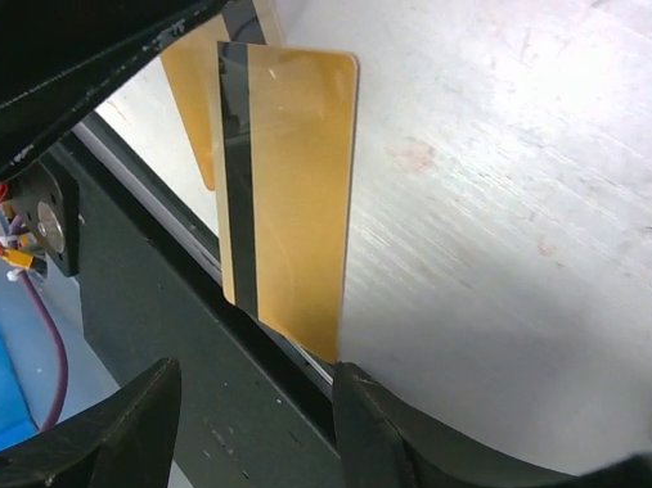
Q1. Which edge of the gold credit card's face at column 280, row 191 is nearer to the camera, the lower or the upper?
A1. the upper edge

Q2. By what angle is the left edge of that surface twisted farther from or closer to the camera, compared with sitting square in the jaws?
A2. farther from the camera by 48°

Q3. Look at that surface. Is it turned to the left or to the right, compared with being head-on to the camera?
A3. to the left

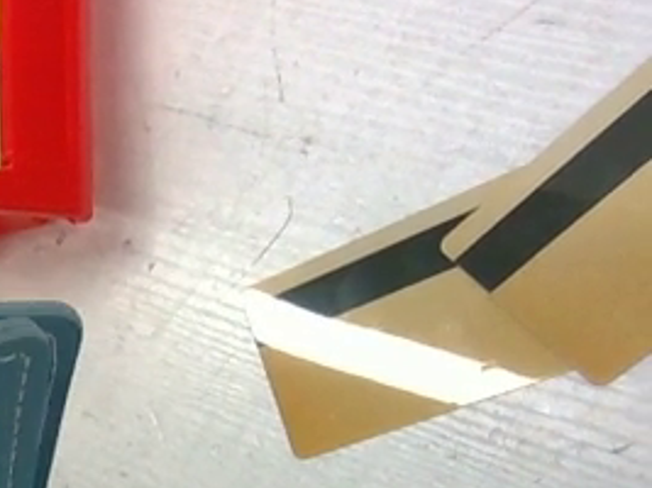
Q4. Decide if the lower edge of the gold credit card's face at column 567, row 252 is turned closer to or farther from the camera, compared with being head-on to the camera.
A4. closer to the camera

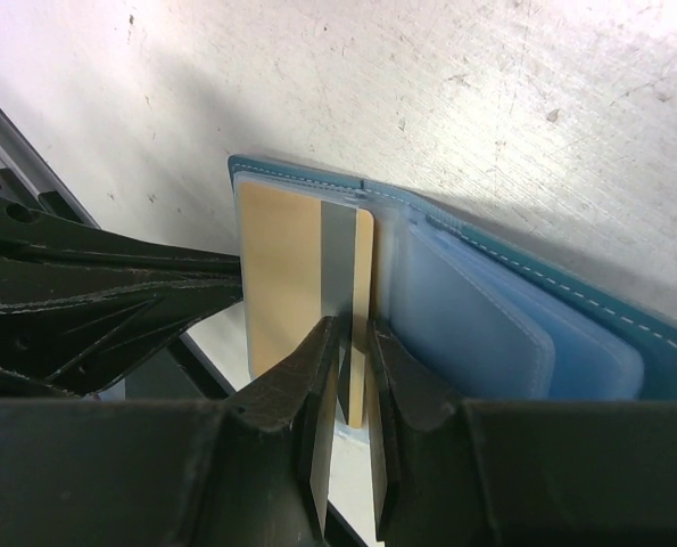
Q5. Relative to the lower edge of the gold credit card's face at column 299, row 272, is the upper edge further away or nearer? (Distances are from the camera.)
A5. nearer

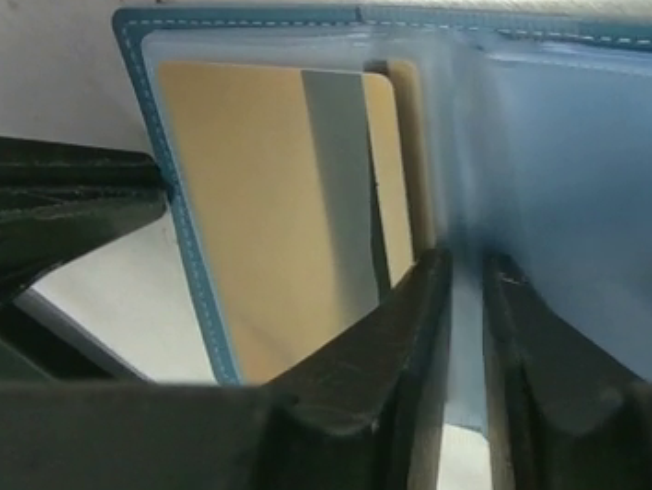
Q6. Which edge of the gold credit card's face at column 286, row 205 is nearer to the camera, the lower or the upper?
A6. the upper edge

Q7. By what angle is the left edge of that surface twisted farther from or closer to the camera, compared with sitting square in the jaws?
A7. farther from the camera by 23°

